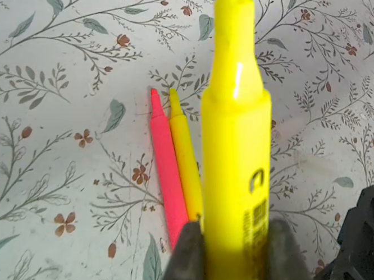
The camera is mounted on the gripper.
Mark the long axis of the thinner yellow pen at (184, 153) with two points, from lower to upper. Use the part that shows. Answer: (198, 222) and (171, 88)
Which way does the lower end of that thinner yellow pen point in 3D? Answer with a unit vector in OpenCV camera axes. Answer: x=0.23, y=0.94, z=-0.25
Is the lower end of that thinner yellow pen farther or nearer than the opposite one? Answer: nearer
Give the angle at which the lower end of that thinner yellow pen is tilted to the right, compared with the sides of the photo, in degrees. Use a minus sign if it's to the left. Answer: 11
